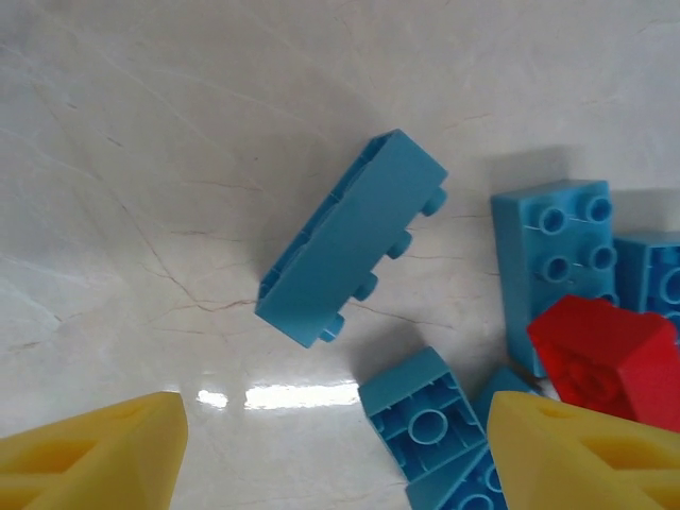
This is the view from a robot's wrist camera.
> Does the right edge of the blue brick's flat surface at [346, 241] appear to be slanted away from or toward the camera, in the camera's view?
Away
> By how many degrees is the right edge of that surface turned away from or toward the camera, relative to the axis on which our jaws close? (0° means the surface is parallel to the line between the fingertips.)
7 degrees away
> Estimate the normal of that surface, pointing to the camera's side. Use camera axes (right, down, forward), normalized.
(0.13, 0.19, -0.97)
